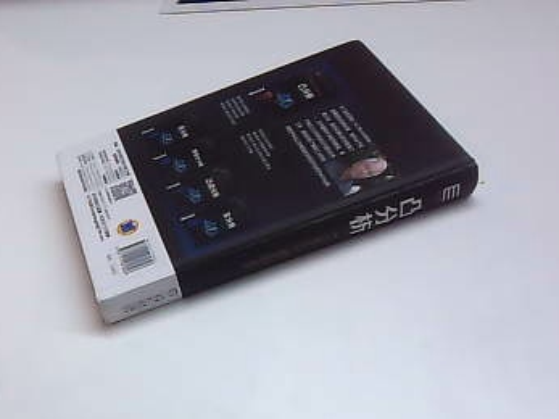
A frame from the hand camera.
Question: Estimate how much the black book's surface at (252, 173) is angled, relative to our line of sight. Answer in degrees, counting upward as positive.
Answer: 51

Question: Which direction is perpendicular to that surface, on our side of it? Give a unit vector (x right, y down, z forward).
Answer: [-0.10, -0.75, -0.66]

